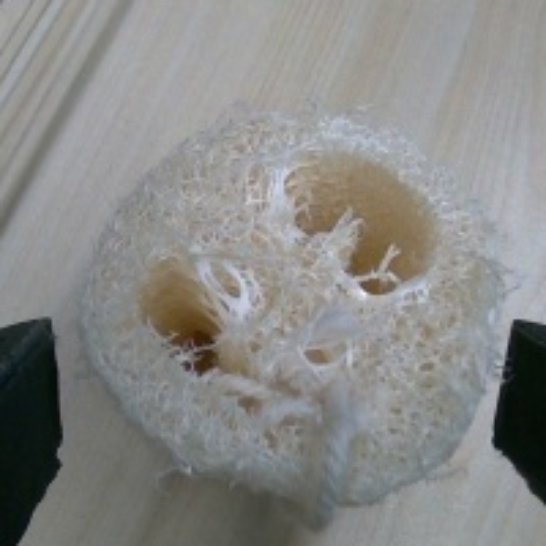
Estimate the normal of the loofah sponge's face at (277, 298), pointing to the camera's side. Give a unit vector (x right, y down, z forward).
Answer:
x=0.02, y=-0.50, z=-0.87
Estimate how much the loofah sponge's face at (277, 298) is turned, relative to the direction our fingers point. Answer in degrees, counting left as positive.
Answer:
4
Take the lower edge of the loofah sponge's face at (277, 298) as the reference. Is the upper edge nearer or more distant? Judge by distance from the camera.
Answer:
More distant.
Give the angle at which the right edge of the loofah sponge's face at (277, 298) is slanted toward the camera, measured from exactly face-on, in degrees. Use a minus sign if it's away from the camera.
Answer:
-2
